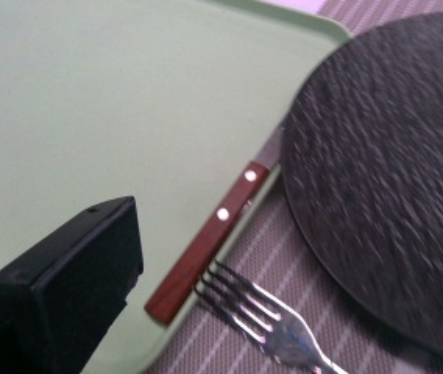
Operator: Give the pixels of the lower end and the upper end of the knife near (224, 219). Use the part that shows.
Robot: (154, 318) and (287, 129)
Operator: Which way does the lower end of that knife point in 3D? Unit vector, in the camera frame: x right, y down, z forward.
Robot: [-0.57, 0.78, -0.28]
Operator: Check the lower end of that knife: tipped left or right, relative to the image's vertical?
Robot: Left
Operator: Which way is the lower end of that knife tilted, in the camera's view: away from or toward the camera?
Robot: Toward the camera
